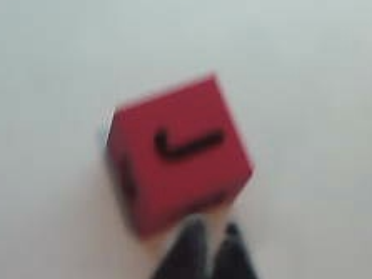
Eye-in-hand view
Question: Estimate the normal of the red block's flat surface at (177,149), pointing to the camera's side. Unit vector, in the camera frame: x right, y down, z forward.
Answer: (0.14, -0.22, -0.96)

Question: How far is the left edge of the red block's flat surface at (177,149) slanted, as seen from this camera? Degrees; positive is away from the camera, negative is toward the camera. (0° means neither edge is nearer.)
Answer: -8

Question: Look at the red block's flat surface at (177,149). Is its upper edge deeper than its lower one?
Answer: Yes

